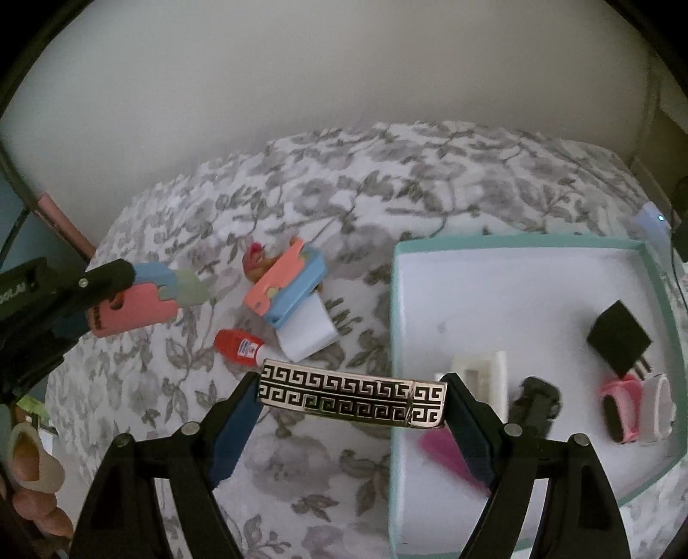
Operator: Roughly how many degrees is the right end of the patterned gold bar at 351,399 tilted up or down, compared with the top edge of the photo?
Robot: Down by 9°.
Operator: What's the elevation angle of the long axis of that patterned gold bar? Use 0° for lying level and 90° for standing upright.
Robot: 11°.
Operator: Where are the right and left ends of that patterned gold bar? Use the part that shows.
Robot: 444,409 and 259,380
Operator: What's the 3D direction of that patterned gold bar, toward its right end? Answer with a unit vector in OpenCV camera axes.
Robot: [0.98, 0.12, -0.14]
